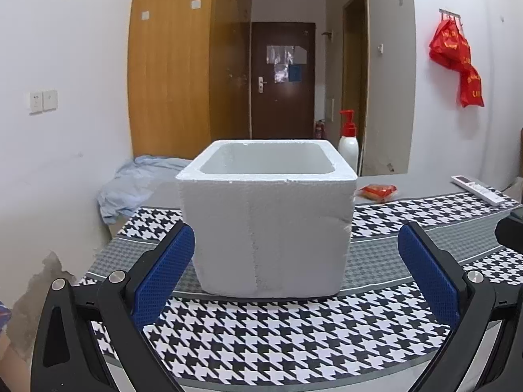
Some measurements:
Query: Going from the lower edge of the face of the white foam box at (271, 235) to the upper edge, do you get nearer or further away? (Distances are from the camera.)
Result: Nearer.
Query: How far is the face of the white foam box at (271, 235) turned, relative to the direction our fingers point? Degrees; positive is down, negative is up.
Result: 0
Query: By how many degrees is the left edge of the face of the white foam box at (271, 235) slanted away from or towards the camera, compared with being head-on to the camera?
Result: Away from the camera by 4 degrees.
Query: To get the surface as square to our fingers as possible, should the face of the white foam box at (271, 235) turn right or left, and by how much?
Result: Turn it left by 1 degree.
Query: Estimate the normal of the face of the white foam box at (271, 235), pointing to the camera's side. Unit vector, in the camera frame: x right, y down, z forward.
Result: (-0.10, 0.43, -0.90)
